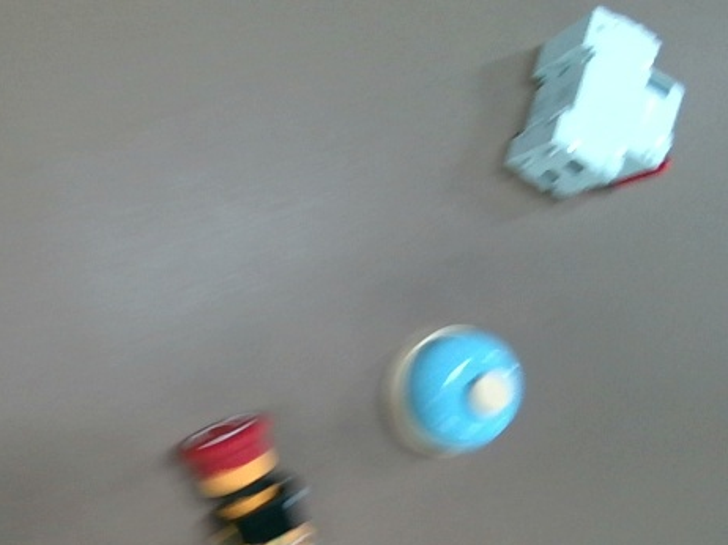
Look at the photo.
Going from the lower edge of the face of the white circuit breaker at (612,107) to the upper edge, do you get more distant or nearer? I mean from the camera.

More distant

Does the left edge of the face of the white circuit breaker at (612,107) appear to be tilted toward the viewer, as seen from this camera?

Yes

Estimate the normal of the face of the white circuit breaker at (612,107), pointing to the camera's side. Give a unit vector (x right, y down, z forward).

[0.44, -0.14, -0.89]

